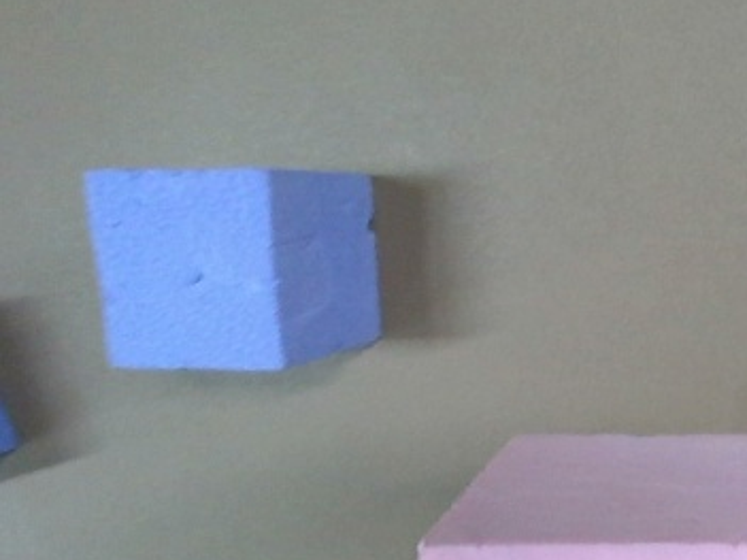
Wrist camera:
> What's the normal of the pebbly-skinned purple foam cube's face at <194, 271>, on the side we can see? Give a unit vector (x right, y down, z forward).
[-0.45, 0.07, -0.89]
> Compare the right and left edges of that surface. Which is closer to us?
The right edge.
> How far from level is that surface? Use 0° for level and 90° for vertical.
1°.
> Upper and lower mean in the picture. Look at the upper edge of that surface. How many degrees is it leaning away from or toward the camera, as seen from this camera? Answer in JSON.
{"direction": "toward", "degrees": 5}
